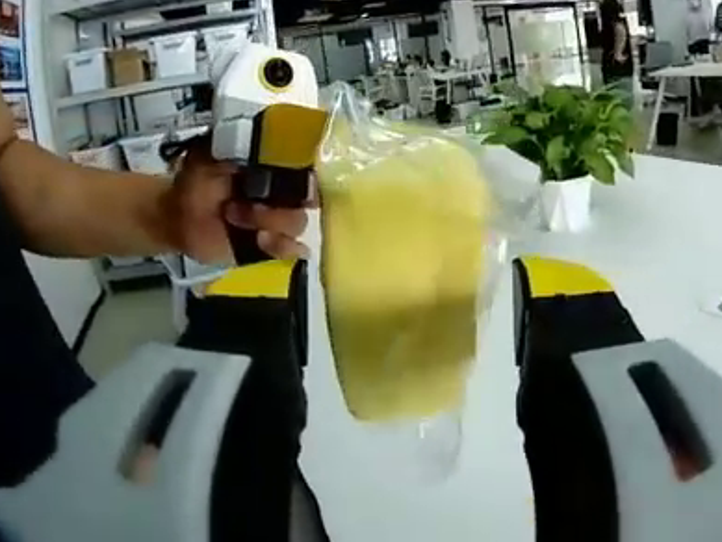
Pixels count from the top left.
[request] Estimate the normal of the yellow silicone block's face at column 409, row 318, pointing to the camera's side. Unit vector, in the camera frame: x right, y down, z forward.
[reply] [-0.03, 0.46, -0.89]
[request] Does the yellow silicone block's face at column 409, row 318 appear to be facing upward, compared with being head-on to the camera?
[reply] no
